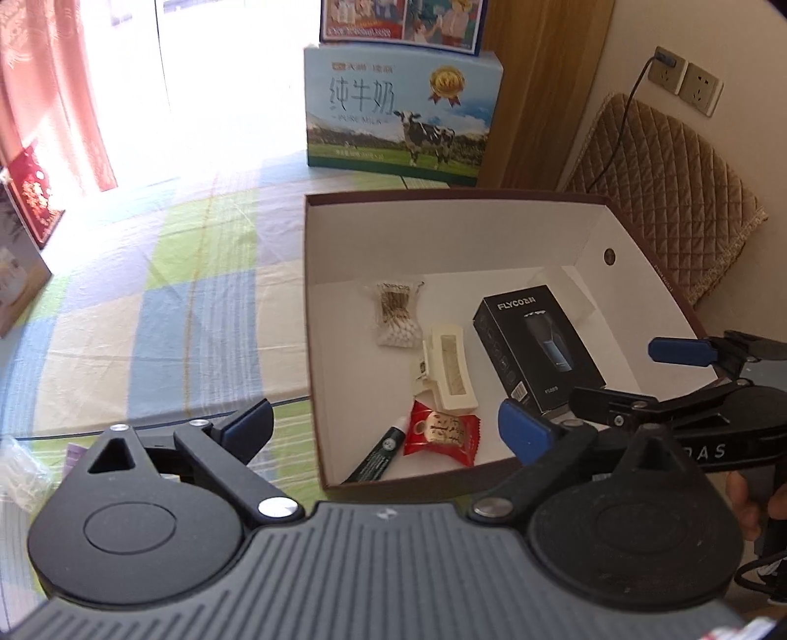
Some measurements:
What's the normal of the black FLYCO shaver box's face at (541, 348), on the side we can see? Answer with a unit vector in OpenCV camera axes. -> [0.06, -0.59, -0.81]
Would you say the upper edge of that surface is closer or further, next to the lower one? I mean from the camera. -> further
